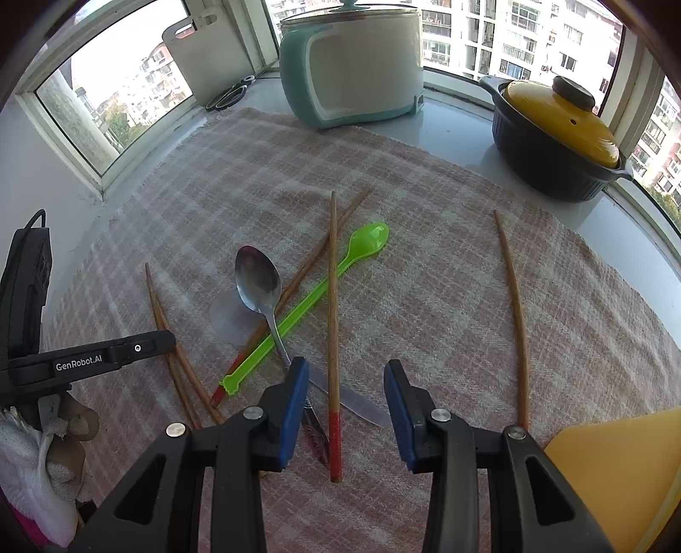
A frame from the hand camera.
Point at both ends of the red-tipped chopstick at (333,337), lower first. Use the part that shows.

(335,482) and (332,190)

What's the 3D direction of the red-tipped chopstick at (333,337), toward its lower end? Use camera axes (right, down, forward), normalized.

x=0.02, y=0.88, z=-0.47

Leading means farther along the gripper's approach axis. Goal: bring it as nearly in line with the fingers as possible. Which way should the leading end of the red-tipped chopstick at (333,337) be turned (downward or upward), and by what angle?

Turn it 52° downward.

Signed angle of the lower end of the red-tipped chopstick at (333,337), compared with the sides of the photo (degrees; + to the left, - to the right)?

-1

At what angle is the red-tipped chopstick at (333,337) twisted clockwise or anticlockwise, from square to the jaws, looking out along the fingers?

2° anticlockwise.

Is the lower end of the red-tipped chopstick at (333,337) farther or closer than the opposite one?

Closer.

